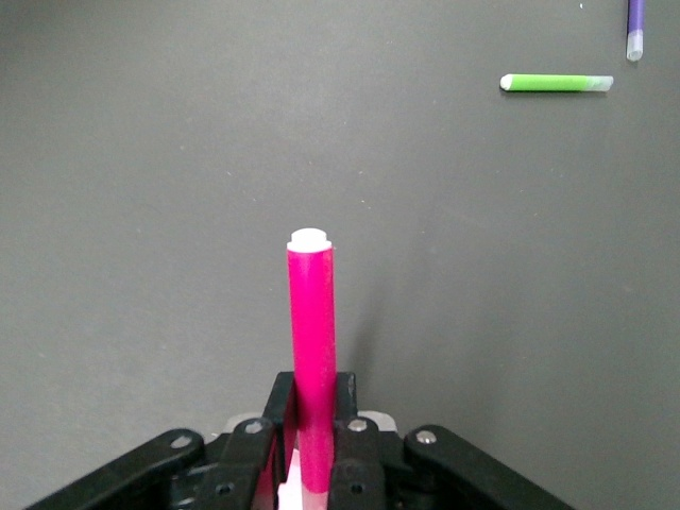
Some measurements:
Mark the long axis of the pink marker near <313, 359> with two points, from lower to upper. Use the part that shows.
<320, 509> and <307, 228>
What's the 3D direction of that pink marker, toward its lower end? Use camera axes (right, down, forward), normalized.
(0.03, 0.99, 0.16)
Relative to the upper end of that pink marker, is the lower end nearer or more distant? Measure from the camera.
more distant
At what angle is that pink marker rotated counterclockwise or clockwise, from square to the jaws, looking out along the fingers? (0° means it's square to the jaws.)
counterclockwise by 1°
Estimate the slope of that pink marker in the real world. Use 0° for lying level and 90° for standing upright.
29°
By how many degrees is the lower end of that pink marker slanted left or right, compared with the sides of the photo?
right by 3°
